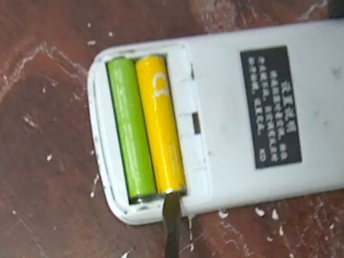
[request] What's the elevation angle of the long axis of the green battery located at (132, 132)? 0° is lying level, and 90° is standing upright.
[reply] 0 degrees
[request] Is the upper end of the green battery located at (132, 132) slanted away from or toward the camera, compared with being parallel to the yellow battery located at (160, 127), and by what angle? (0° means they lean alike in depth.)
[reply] 1 degree away
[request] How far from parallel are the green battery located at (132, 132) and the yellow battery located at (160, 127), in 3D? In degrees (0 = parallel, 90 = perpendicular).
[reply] 2 degrees
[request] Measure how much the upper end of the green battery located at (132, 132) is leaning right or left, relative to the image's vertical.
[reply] 10 degrees left
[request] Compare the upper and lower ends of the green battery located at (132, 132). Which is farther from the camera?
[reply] Upper
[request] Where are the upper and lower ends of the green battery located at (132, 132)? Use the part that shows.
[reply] (119, 58) and (143, 199)
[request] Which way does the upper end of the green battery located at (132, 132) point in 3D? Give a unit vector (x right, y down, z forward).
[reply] [-0.18, -0.93, 0.31]
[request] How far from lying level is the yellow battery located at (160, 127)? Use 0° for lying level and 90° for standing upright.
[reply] 1 degree
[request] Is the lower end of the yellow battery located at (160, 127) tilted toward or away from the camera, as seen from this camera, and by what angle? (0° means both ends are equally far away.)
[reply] 18 degrees toward
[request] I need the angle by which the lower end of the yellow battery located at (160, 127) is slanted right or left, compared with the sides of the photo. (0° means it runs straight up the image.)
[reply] 11 degrees right
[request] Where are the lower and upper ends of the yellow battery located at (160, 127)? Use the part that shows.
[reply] (173, 192) and (147, 56)
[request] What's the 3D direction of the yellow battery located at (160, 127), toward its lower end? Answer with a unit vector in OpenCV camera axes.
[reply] [0.21, 0.93, -0.29]
